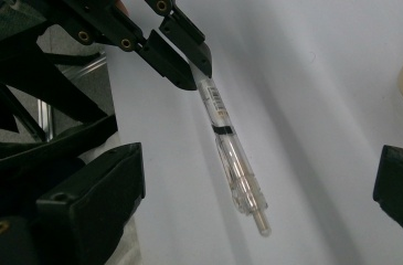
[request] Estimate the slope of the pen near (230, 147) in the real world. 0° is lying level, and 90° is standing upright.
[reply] 3 degrees
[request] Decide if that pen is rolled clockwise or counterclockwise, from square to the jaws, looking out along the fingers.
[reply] CCW
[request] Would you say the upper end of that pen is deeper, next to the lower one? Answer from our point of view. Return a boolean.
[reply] true
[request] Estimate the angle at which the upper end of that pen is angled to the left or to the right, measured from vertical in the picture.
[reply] left by 21 degrees
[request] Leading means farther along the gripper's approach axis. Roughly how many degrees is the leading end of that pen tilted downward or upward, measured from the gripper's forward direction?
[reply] up by 44 degrees
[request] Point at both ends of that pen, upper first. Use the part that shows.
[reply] (196, 61) and (264, 236)
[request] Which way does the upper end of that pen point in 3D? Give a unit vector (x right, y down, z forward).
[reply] [-0.28, -0.83, 0.48]
